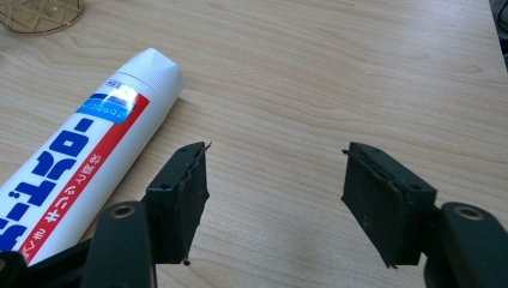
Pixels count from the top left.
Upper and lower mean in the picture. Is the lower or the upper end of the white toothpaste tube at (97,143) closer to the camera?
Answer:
The lower end
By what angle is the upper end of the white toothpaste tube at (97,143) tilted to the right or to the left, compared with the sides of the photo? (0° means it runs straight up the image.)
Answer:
To the right by 38 deg
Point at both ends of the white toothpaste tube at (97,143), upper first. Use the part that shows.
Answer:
(166,56) and (7,257)
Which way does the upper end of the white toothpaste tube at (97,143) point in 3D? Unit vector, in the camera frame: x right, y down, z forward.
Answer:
(0.41, -0.82, 0.40)
